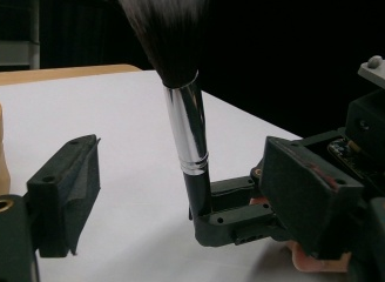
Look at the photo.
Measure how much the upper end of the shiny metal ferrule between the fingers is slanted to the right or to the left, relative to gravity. Left by 22 degrees.
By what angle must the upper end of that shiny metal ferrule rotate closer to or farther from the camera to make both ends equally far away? Turn it farther from the camera by 41 degrees.
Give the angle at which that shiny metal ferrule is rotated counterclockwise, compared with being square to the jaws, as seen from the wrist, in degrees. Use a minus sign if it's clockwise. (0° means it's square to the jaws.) 12
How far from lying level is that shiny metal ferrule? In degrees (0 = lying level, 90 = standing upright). 62 degrees.
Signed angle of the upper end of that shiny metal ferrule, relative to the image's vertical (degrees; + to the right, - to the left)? -8
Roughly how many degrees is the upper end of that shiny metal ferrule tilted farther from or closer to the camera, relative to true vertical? Closer by 18 degrees.
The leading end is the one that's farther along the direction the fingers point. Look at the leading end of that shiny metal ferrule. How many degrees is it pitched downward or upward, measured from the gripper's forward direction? Down by 66 degrees.
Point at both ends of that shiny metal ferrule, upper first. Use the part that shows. [181, 78] and [195, 175]
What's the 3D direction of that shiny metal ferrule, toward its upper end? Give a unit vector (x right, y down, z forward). [-0.10, -0.73, -0.68]
